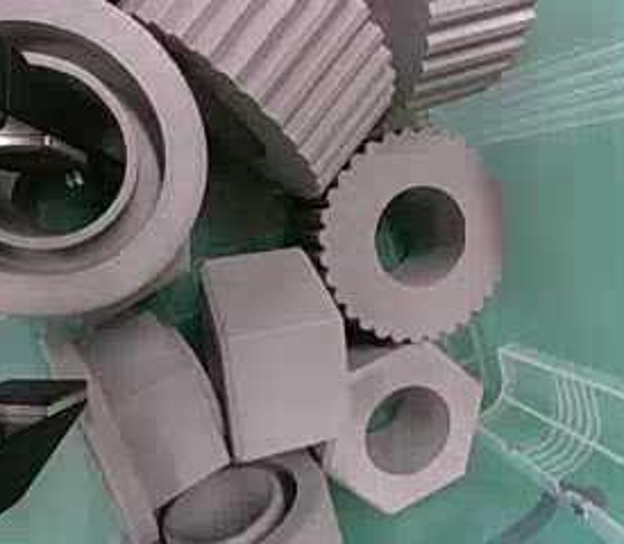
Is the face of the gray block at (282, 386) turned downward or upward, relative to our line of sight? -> Down.
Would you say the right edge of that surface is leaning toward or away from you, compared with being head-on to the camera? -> Away.
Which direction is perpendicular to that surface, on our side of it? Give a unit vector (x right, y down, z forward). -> [0.27, 0.11, -0.96]
